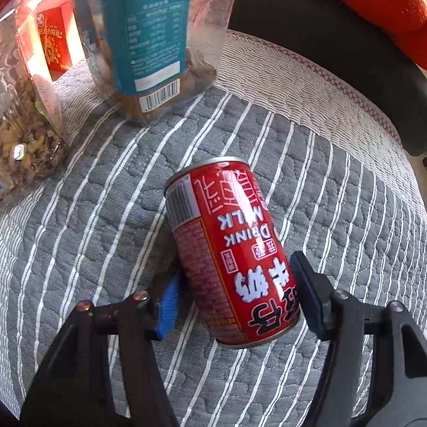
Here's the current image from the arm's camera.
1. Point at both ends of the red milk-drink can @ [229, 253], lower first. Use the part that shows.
[263, 343] and [199, 162]
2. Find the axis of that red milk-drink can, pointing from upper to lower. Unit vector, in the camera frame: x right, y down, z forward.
(0.31, 0.93, -0.20)
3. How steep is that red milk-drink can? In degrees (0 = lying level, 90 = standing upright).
3°
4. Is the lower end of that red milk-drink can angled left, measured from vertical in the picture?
No
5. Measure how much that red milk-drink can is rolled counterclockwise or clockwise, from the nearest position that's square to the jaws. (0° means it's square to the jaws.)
Counterclockwise by 22°
